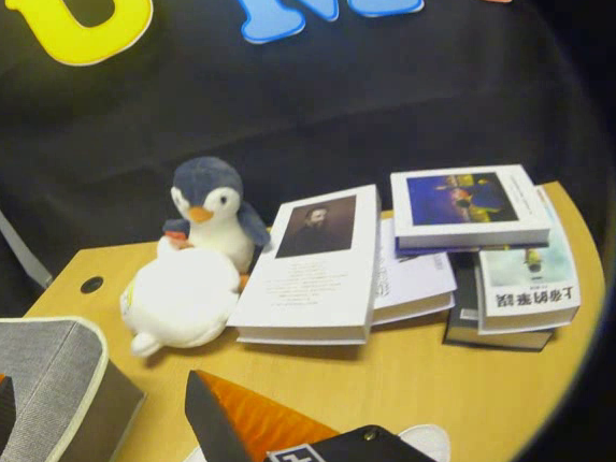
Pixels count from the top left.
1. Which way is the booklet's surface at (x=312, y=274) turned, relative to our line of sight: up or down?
up
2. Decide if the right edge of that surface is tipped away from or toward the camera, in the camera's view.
toward
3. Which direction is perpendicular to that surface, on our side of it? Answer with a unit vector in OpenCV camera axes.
x=-0.30, y=-0.79, z=-0.54
